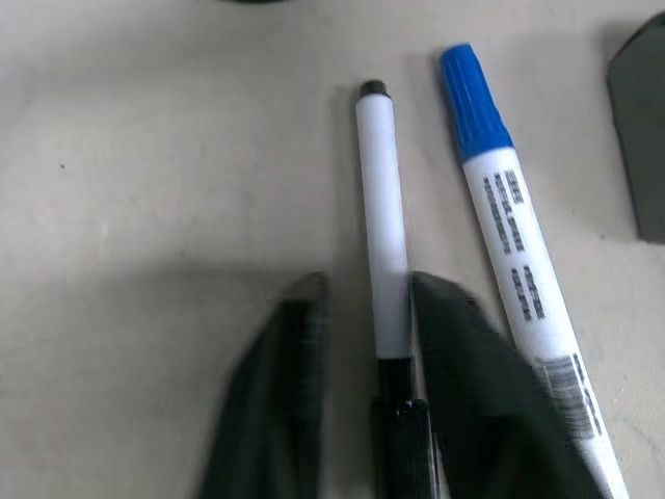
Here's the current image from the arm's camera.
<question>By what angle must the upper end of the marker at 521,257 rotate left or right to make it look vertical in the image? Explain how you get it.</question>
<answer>Ends: upper 448,50; lower 604,498
Result: turn it right by 19°</answer>
